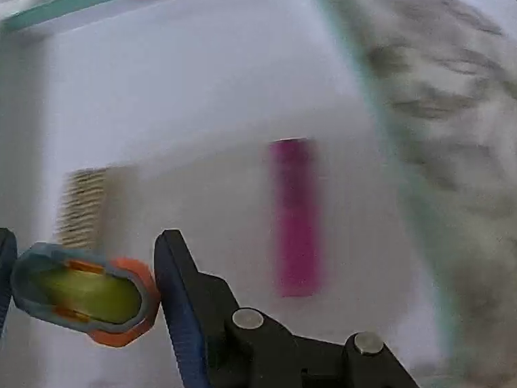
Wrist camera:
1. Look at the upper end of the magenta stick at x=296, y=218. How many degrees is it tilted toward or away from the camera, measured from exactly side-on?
18 degrees away from the camera
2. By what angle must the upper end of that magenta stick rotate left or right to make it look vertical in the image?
turn it 3 degrees right
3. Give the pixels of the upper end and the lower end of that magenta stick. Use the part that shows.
x=289, y=138 and x=297, y=298
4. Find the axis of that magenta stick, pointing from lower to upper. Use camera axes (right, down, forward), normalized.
(-0.05, -0.93, 0.36)
